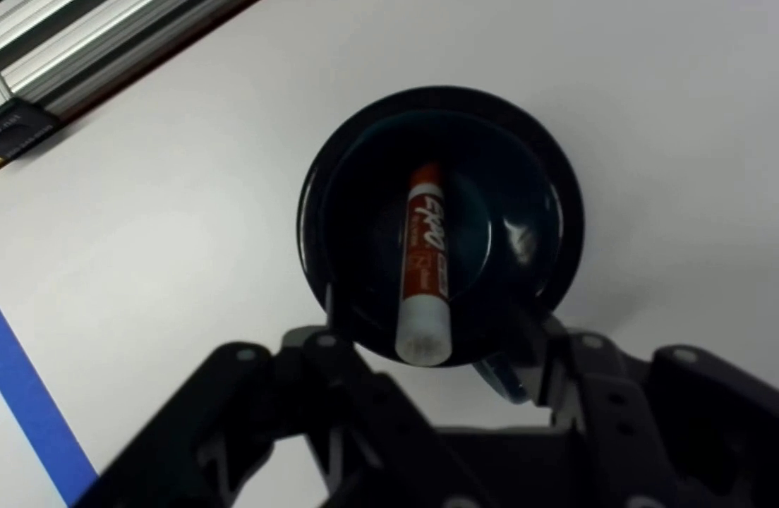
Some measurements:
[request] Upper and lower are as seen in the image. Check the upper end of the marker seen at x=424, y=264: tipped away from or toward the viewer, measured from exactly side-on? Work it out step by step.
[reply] Ends: upper x=424, y=163; lower x=423, y=366
Axis, lower to upper (right, down, forward): (0.05, -0.66, 0.75)
Result: away
